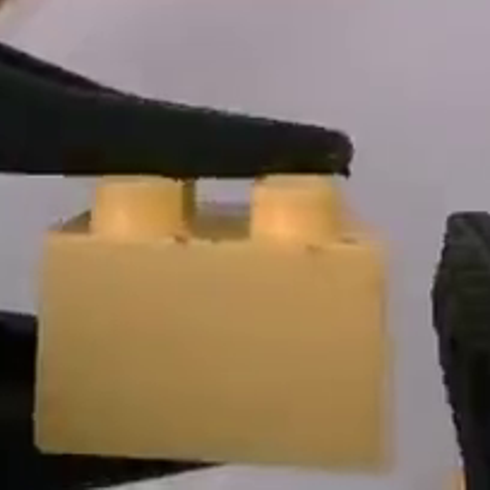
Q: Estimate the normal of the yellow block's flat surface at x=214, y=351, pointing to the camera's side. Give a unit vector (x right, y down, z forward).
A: (-0.04, 0.12, -0.99)
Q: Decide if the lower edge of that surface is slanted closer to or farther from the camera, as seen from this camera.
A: Farther.
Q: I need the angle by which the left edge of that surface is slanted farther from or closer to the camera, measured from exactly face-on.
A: 4 deg farther.
